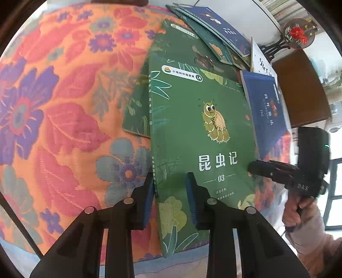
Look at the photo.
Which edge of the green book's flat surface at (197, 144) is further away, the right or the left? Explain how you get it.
Normal (right, down, forward): [0.43, -0.17, -0.89]
Result: Right

